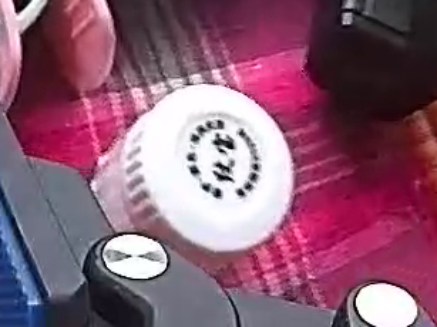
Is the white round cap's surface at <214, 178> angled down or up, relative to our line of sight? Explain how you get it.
Normal (right, down, forward): x=0.50, y=-0.34, z=-0.80
Result: up
